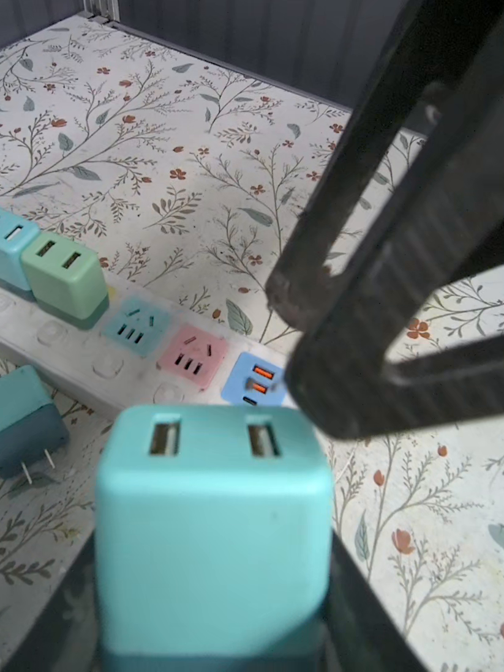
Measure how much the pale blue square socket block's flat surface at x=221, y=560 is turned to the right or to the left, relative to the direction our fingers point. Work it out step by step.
Normal (right, down, forward): x=0.11, y=0.17, z=-0.98
Fingers: x=-0.10, y=-0.51, z=0.85
Result: 0 degrees

